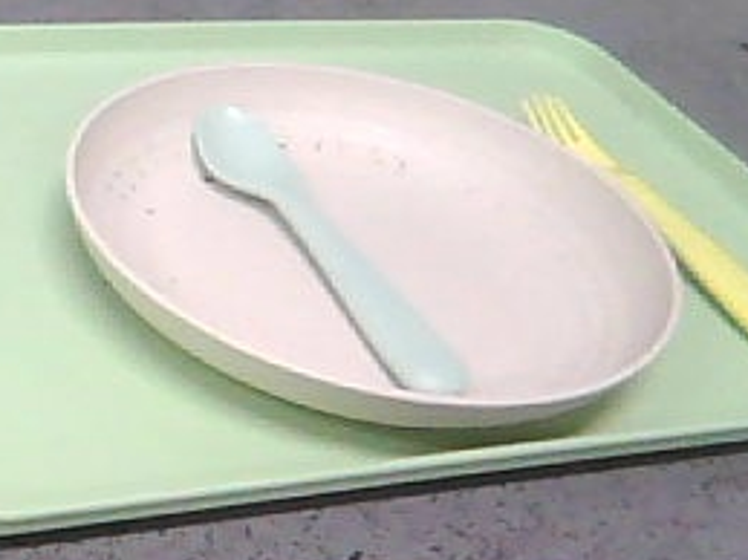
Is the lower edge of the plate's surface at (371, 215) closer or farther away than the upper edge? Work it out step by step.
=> Normal (right, down, forward): [0.26, -0.81, -0.53]
Result: Closer.
